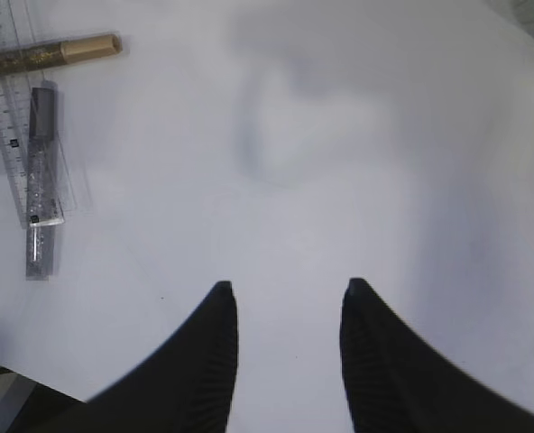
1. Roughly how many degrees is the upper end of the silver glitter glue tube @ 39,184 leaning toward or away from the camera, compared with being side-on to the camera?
toward the camera by 12 deg
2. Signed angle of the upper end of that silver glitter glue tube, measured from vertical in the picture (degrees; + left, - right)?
-1
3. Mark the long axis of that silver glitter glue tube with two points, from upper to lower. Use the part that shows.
40,87 and 39,279
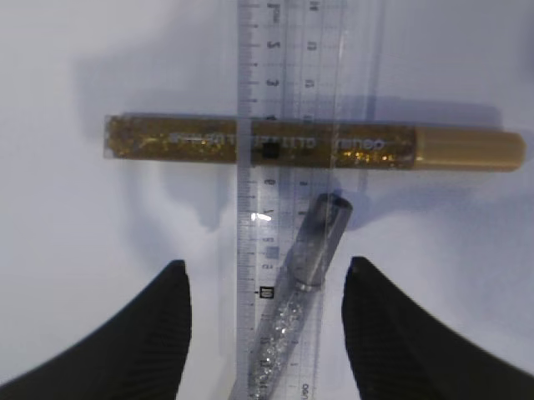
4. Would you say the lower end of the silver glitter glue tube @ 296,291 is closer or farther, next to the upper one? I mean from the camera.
farther
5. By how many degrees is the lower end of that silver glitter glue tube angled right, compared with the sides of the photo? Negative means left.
-22
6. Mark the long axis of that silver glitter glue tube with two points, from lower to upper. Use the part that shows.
252,399 and 335,194
